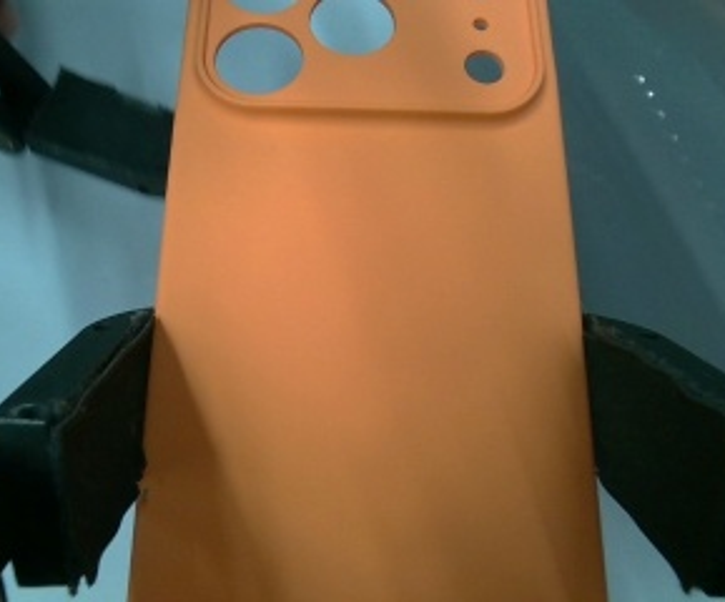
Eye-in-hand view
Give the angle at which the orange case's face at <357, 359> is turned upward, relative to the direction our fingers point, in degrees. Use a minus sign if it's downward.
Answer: 30
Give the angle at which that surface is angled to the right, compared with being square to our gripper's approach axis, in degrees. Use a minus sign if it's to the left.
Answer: -1
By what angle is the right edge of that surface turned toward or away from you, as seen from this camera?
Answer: away from me by 4 deg
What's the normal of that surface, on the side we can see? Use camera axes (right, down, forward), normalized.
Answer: [0.08, -0.21, -0.98]
